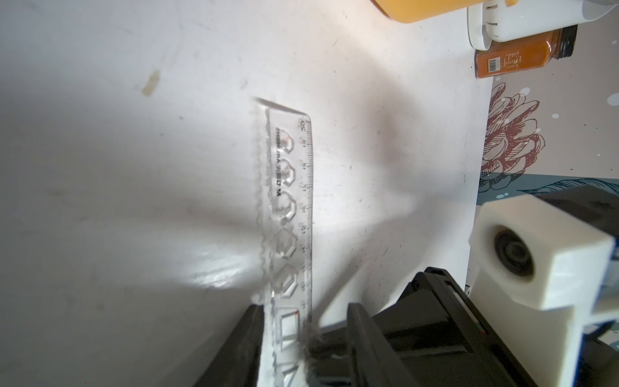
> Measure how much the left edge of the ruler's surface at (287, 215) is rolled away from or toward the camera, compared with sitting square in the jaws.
toward the camera by 43°
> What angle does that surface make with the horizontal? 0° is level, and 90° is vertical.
1°
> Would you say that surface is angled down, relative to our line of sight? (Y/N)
Y
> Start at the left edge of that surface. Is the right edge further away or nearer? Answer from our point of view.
further away
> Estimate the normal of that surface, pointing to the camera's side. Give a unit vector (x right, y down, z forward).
x=0.70, y=0.14, z=-0.70
